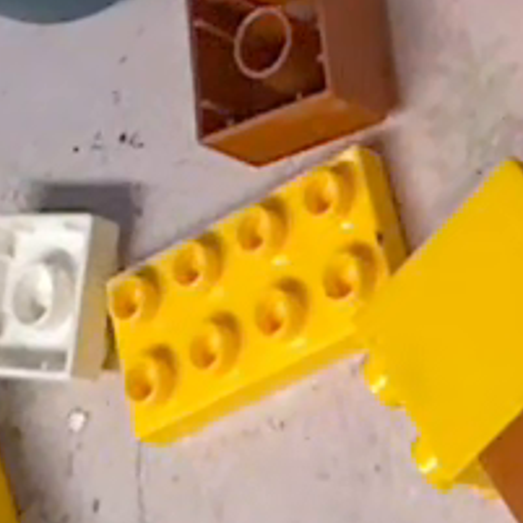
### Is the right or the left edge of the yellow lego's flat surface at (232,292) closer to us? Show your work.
Normal (right, down, forward): (-0.59, -0.17, -0.79)
Result: The right edge

